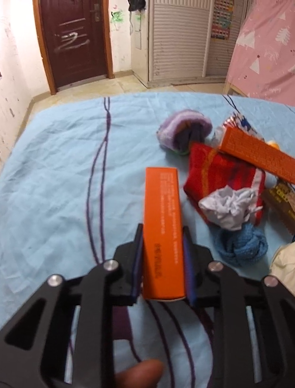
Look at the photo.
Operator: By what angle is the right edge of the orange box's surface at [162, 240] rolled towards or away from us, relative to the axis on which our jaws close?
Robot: Away from us by 2°.
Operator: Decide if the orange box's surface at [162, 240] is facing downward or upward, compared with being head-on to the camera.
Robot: Upward.
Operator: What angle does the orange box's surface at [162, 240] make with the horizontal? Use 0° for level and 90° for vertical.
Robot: 3°.
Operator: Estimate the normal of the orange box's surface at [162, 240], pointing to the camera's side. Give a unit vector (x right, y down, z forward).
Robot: x=-0.02, y=-0.52, z=-0.85
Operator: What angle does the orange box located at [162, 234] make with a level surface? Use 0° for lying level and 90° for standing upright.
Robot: 3°.
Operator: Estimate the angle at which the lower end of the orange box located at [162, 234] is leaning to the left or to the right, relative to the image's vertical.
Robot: 0°.
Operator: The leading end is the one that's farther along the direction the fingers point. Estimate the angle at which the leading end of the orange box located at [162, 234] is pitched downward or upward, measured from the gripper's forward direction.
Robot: Upward by 42°.
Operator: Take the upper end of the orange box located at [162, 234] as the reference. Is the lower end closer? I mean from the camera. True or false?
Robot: True.
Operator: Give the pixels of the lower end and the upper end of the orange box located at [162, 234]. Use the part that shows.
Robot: [163, 301] and [162, 167]
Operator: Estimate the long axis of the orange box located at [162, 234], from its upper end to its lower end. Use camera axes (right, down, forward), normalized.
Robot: x=-0.04, y=0.85, z=-0.52
